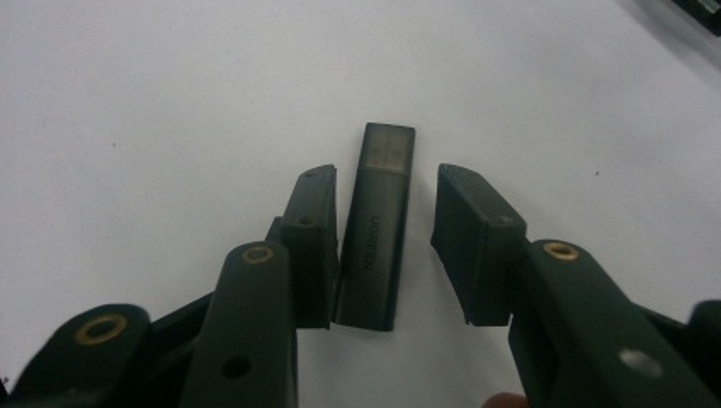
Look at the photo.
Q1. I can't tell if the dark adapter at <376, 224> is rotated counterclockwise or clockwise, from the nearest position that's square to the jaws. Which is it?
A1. Clockwise.

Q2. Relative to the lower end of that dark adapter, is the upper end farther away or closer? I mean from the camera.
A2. Farther away.

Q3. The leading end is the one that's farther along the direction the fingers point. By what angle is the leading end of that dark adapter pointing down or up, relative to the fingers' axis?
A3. Up by 60 degrees.

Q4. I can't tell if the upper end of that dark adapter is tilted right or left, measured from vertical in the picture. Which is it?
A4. Right.

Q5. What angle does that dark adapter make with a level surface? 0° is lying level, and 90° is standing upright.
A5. 1 degree.

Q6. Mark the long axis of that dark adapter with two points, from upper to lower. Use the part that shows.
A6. <391, 124> and <360, 327>

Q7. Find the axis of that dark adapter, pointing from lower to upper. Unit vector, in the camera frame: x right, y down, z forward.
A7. [0.16, -0.97, 0.21]

